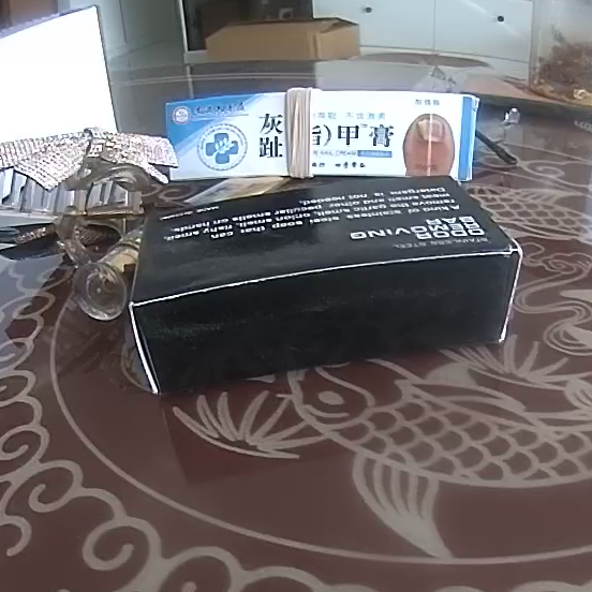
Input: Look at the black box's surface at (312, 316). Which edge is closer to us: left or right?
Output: The left edge
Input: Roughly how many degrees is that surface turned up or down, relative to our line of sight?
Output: 35° down
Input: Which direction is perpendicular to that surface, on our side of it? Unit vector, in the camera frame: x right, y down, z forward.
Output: (0.14, 0.53, -0.83)
